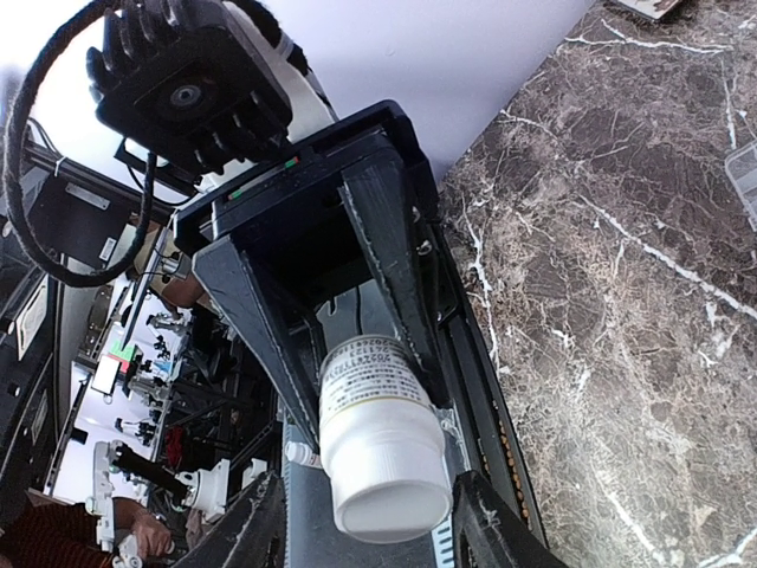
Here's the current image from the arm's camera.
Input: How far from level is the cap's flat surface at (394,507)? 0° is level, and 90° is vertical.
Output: 77°
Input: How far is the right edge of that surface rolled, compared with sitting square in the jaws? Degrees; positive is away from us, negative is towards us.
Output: 3
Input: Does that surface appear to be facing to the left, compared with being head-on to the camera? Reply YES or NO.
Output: NO
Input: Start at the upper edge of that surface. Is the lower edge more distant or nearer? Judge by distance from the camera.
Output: more distant
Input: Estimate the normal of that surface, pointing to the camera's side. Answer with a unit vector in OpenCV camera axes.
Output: x=0.08, y=0.34, z=-0.94
